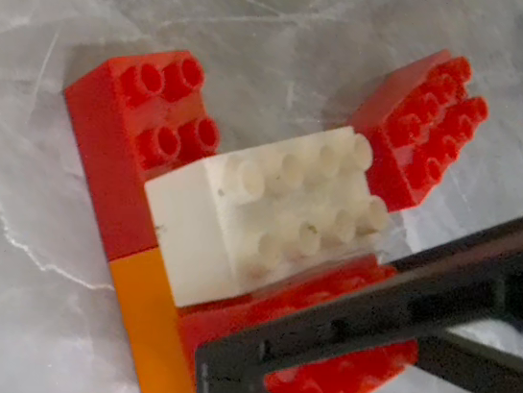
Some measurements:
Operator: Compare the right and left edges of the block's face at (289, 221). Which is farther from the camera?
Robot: right
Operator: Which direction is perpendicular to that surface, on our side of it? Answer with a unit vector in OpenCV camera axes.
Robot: (0.77, -0.23, -0.60)
